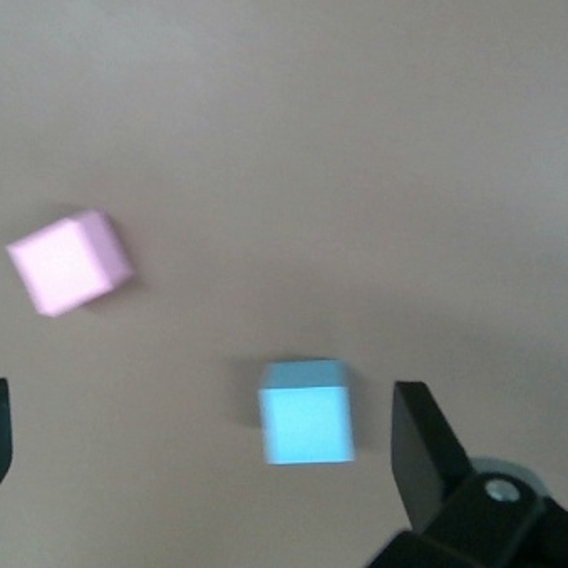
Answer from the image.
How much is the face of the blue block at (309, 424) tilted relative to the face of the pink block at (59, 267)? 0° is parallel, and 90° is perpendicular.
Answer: 3°
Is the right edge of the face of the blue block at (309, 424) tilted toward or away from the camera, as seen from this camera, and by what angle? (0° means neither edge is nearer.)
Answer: 2° toward the camera
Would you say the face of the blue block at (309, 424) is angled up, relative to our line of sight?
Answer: No
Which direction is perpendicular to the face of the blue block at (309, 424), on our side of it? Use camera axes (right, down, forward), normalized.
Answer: [-0.06, 0.21, -0.97]
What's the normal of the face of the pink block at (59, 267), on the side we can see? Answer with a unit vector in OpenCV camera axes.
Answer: [-0.05, 0.27, -0.96]
